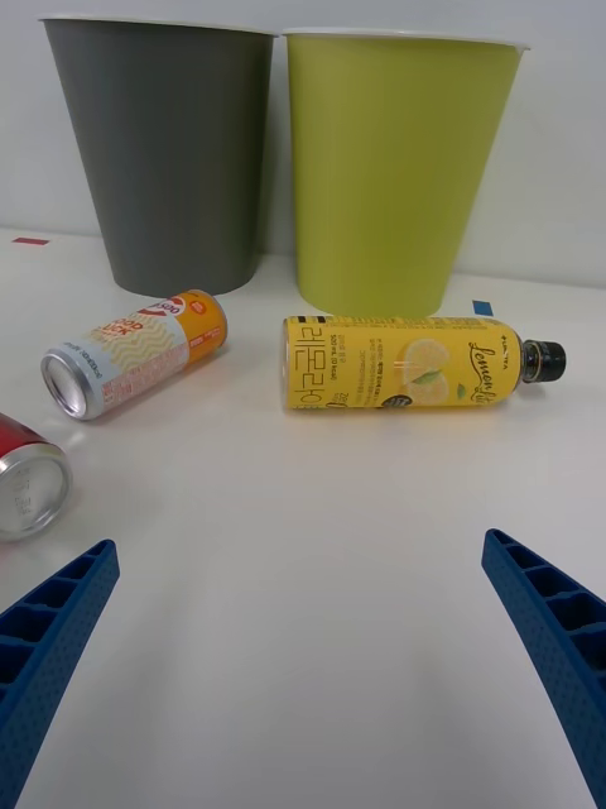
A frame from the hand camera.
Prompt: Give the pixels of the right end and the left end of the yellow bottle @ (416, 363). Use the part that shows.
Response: (565, 362) and (283, 364)

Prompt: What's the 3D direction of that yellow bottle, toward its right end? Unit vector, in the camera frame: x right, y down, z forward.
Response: [0.99, -0.02, 0.13]

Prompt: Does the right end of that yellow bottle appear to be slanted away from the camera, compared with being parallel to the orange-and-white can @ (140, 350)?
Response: no

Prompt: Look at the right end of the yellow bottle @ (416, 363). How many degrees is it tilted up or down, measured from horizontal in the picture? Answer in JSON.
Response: {"direction": "none", "degrees": 0}

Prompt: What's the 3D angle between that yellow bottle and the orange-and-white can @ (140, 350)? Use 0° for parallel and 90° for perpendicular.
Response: 50°

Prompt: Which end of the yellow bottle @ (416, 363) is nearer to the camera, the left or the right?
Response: left

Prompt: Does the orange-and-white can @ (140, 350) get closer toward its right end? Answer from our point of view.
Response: no

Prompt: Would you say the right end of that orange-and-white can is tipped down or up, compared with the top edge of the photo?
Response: up

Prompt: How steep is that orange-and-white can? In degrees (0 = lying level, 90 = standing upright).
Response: 2°

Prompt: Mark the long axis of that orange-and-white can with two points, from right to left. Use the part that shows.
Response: (220, 308) and (53, 397)

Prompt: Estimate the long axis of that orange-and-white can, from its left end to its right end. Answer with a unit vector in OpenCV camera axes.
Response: [0.55, -0.48, 0.68]

